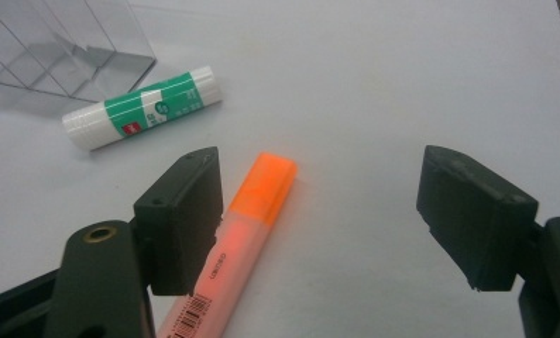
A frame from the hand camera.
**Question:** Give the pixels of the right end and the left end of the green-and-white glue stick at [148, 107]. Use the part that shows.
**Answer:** [216, 80] and [69, 137]

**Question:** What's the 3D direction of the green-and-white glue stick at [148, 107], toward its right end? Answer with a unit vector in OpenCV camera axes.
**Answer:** x=0.89, y=-0.42, z=0.16

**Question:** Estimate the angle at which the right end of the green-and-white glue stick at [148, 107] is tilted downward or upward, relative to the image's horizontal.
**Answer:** Up by 21°

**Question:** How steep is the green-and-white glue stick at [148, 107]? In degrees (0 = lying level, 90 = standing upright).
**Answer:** 1°

